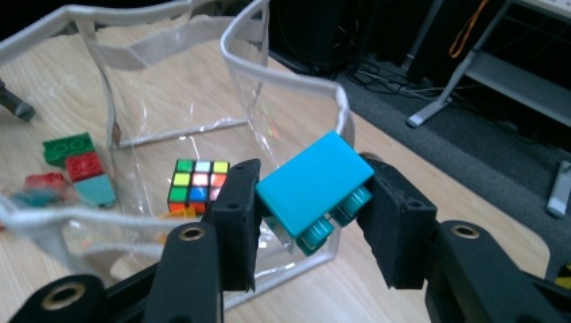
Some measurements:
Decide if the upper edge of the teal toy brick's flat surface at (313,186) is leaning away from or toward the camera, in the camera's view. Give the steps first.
Normal (right, down, forward): [-0.02, -0.42, -0.91]
Result: Away.
